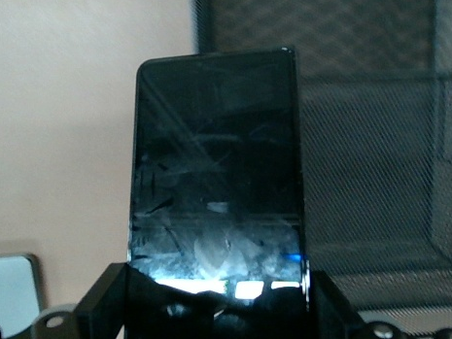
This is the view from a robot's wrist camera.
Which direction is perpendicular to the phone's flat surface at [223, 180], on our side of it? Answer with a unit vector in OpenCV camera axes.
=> [-0.19, -0.15, -0.97]
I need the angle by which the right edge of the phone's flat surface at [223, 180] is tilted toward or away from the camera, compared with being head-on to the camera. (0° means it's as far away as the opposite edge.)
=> toward by 12 degrees
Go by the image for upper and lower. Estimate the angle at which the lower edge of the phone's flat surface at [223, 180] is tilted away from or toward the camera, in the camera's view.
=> toward by 7 degrees
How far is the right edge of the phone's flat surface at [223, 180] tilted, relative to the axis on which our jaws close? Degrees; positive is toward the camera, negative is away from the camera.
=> 8
